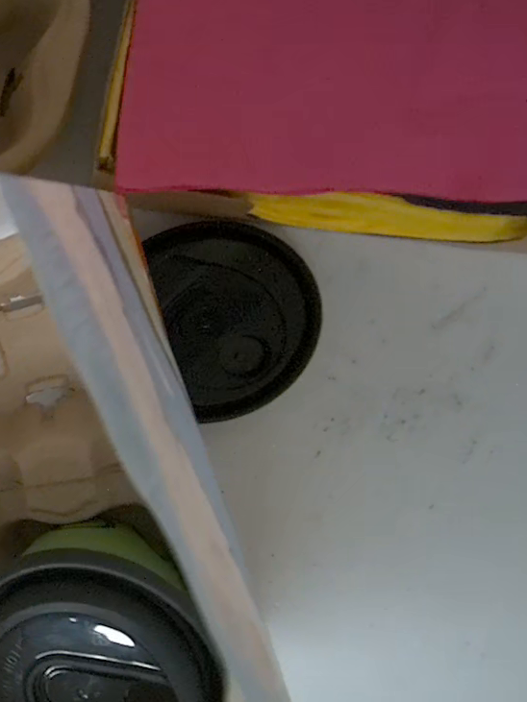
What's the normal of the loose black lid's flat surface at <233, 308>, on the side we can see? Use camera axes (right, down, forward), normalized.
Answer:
x=0.28, y=0.06, z=-0.96
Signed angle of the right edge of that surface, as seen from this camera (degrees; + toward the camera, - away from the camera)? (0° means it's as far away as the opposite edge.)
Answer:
-15
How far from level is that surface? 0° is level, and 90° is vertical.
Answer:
5 degrees
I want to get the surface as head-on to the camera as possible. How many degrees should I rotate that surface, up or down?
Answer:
0 degrees
